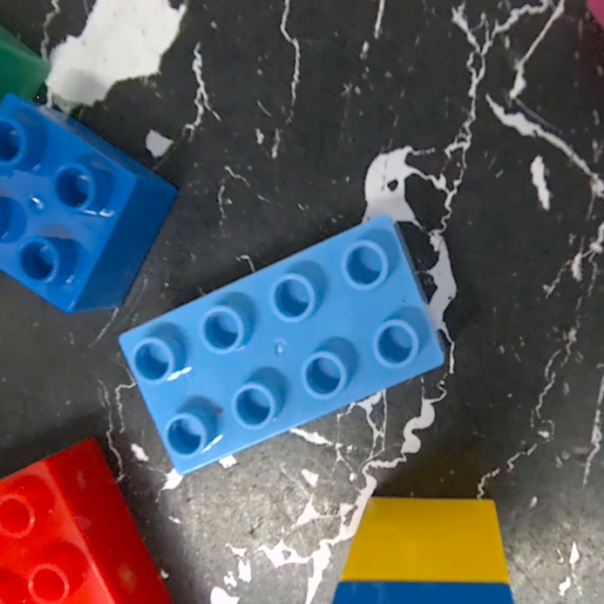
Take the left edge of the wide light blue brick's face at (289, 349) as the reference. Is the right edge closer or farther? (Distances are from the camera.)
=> closer
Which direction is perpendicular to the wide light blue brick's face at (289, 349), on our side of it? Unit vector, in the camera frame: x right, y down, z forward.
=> [-0.25, 0.06, -0.97]
